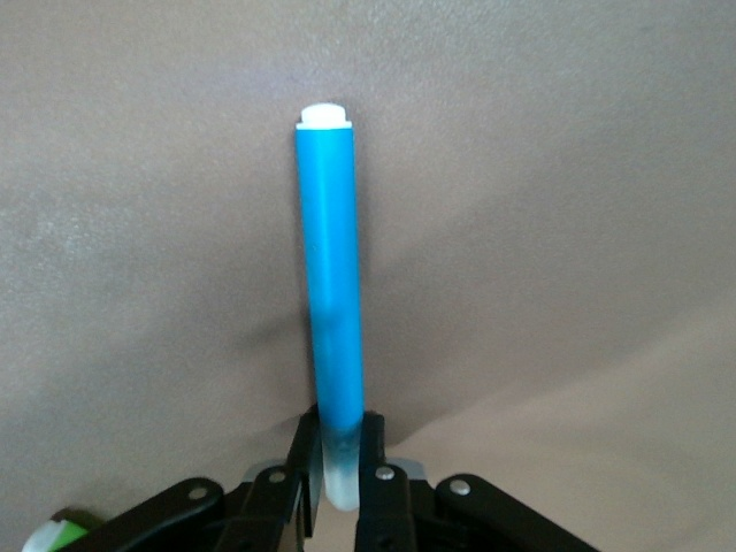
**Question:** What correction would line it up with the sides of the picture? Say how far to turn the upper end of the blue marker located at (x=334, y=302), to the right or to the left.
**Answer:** turn it 3 degrees to the right

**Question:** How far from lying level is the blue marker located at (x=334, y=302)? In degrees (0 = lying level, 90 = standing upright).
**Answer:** 2 degrees

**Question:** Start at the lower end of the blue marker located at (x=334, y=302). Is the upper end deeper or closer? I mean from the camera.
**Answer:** closer

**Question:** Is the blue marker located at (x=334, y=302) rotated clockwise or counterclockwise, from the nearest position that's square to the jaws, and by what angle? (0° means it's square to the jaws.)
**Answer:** 1 degree counterclockwise

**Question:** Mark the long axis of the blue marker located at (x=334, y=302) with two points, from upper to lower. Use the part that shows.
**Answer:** (x=323, y=103) and (x=345, y=510)

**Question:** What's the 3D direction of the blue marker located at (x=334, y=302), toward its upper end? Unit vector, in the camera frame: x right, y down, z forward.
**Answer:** [-0.02, -0.94, -0.34]

